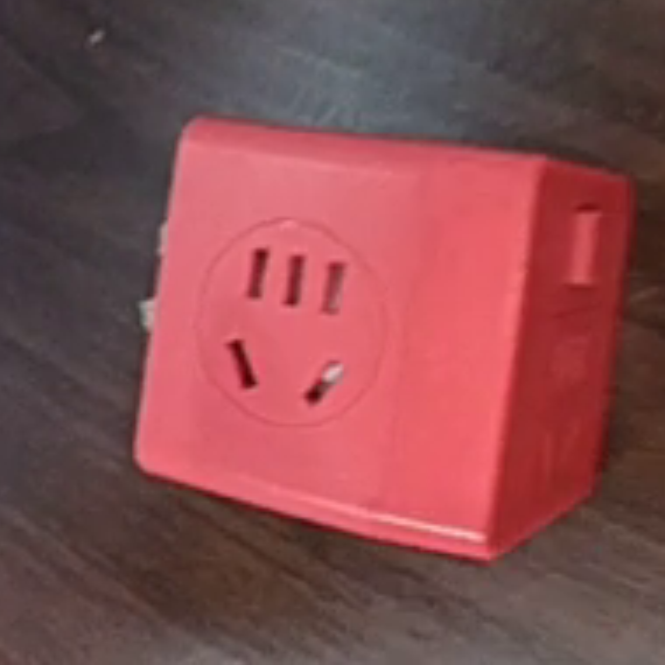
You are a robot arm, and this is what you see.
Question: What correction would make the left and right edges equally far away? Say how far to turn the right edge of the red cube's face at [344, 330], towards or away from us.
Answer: Turn it away from us by 26°.

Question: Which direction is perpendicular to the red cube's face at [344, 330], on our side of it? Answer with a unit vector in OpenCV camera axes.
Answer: [-0.45, 0.05, -0.89]

